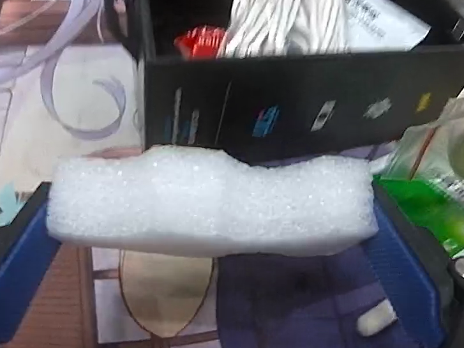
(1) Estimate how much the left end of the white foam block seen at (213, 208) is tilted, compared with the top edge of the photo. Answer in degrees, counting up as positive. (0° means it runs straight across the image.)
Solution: 3
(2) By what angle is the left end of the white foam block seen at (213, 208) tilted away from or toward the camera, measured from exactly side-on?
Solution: Toward by 8°.
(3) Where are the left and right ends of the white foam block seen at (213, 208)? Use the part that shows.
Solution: (49, 192) and (376, 210)
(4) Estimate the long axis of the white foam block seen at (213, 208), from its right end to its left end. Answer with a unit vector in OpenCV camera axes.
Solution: x=-0.99, y=-0.06, z=-0.15
